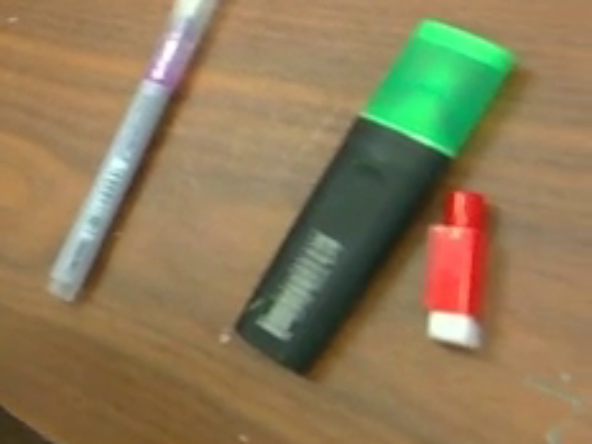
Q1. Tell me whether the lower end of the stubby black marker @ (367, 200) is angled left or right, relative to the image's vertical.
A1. Left.

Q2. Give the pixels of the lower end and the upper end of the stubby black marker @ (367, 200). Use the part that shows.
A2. (267, 354) and (474, 35)

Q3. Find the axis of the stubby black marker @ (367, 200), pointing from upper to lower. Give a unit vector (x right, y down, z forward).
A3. [-0.51, 0.86, 0.03]

